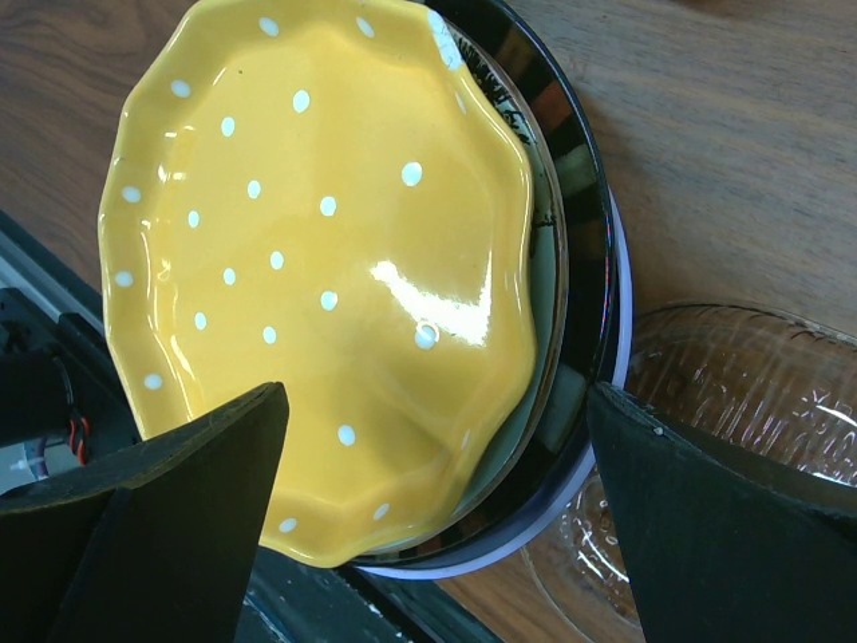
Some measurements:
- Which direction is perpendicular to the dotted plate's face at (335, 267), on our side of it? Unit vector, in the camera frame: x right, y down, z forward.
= [-0.52, 0.09, -0.85]
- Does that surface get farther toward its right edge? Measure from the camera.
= No
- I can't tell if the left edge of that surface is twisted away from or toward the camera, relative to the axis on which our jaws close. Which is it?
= Away
